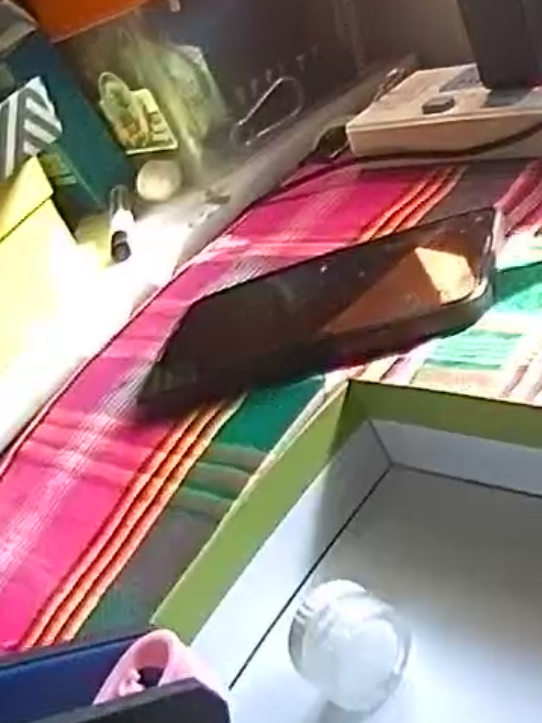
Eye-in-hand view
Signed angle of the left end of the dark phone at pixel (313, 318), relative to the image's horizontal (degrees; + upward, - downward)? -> -18
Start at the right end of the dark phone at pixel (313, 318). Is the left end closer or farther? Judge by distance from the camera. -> Farther.
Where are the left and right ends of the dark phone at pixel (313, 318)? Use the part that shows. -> (123, 387) and (508, 260)
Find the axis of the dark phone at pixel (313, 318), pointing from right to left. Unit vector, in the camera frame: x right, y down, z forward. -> [-0.86, 0.25, 0.45]
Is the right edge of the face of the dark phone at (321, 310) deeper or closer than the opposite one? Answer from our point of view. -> Closer.
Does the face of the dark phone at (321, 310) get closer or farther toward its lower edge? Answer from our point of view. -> Closer.
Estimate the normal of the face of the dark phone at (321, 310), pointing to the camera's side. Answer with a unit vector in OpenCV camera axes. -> [-0.47, -0.76, -0.46]
